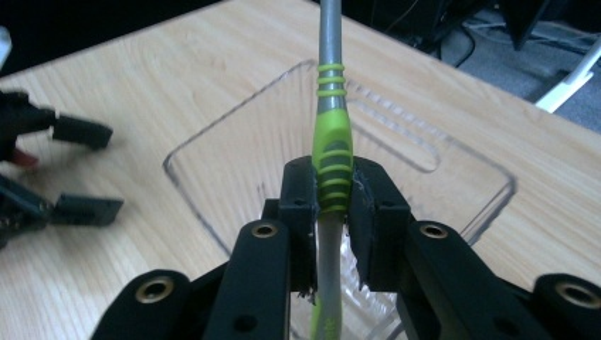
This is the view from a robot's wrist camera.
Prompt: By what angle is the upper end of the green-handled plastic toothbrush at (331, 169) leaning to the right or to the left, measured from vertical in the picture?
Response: Right by 1 deg.

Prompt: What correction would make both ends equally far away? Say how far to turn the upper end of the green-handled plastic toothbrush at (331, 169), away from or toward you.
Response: Turn it away from me by 6 deg.

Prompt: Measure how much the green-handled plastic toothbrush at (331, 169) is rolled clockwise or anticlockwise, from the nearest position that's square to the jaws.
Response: 0 deg.

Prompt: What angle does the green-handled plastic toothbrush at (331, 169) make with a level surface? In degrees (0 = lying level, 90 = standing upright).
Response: 44 deg.

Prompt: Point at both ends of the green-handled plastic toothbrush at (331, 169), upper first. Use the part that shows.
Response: (333, 0) and (329, 339)

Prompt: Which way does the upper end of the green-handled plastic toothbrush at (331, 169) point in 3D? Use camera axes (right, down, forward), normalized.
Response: x=0.00, y=-1.00, z=-0.08

